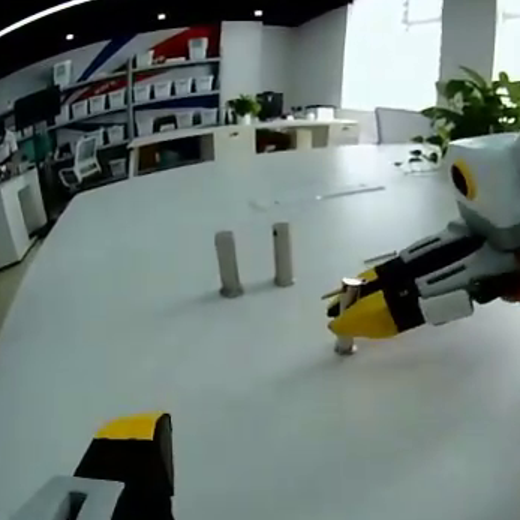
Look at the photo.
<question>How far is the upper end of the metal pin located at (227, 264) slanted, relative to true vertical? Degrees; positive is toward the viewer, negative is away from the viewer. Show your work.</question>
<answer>Ends: upper (222, 231); lower (233, 297)
Axis, lower to upper (right, down, forward): x=-0.10, y=-0.89, z=-0.44
Up: x=-0.09, y=-0.88, z=-0.47
Result: -2</answer>
